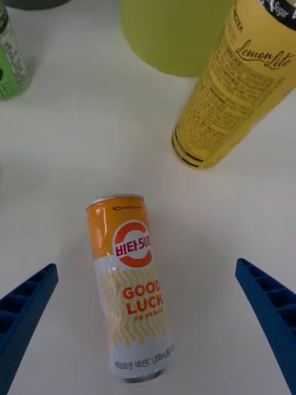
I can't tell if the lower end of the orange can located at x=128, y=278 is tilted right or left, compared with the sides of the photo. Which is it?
Right.
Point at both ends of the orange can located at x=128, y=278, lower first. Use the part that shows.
x=144, y=380 and x=115, y=195
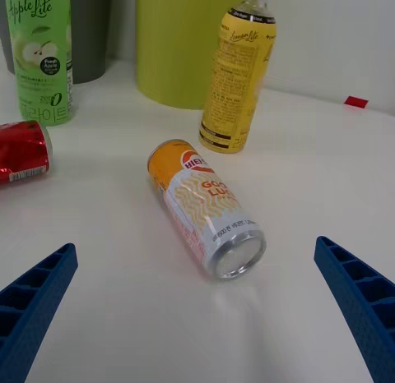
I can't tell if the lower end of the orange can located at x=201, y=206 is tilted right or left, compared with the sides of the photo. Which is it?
Right.
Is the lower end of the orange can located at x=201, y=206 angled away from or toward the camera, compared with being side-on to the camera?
Toward.
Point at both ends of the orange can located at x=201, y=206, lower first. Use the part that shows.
x=244, y=272 and x=160, y=144
